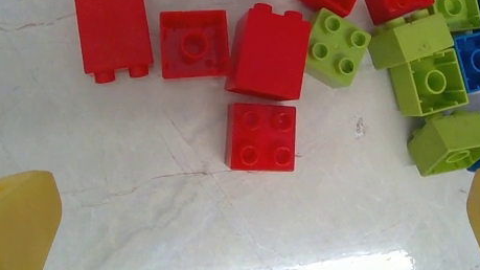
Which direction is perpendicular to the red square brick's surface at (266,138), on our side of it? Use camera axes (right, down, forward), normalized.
x=0.16, y=0.04, z=-0.99
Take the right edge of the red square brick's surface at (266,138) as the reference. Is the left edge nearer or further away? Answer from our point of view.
Nearer.
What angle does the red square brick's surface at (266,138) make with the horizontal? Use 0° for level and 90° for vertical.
2 deg.
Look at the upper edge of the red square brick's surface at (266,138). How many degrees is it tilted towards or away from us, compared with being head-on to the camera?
Towards by 3 deg.
